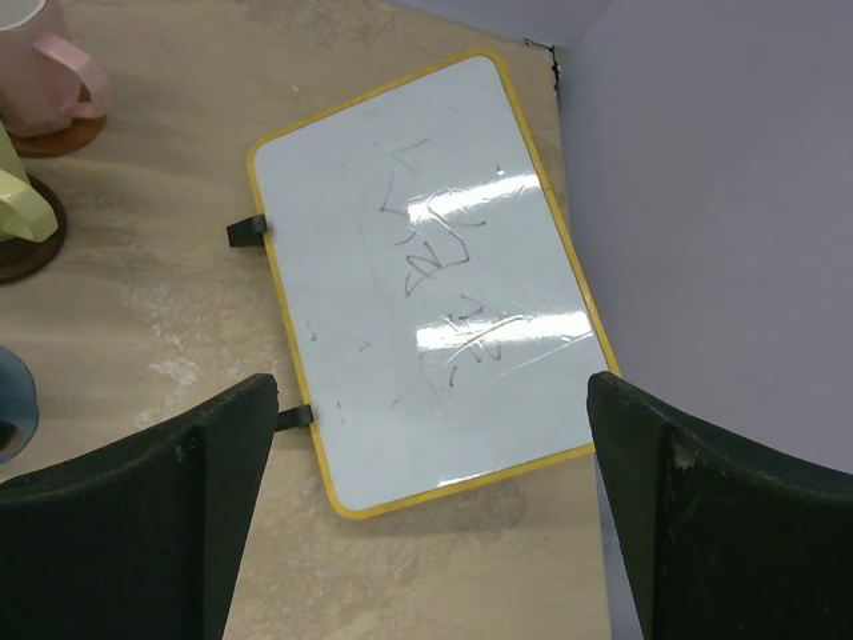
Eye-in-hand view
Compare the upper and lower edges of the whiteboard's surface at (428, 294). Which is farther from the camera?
Upper

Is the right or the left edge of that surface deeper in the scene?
Left

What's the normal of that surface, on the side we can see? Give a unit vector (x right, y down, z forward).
[-0.22, -0.16, -0.96]

